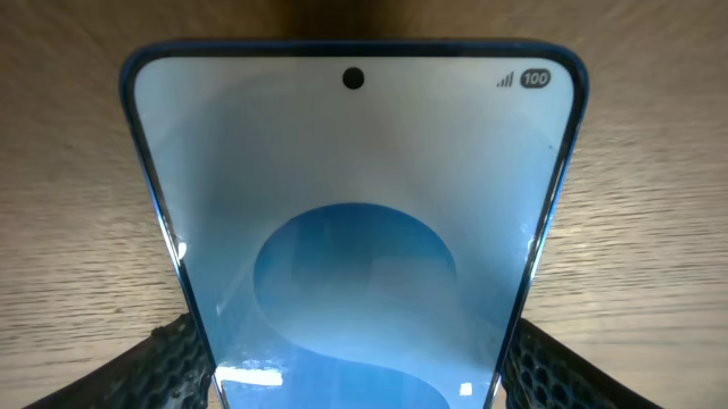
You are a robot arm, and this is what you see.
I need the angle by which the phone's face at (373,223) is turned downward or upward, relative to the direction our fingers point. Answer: 1° downward
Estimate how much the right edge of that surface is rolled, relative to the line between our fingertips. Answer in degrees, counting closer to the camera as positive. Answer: -1
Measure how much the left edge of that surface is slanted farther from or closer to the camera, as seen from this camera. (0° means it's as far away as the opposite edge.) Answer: 2° closer to the camera
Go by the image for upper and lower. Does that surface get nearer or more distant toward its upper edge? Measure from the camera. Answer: nearer
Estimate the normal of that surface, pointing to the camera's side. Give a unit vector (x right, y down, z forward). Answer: (0.01, 0.46, -0.89)
